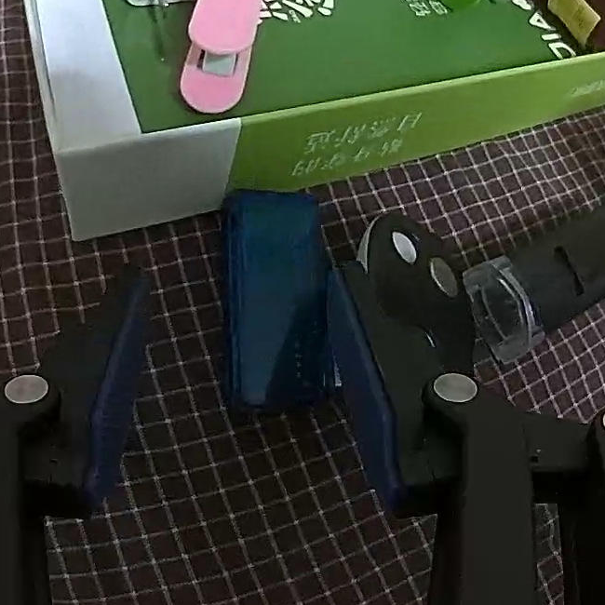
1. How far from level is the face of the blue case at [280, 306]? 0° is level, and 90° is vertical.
3°
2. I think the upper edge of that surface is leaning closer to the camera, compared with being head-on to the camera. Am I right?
No
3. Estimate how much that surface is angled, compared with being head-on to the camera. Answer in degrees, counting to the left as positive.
-15
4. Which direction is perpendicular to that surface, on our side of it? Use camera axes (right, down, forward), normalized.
(0.28, -0.29, -0.91)
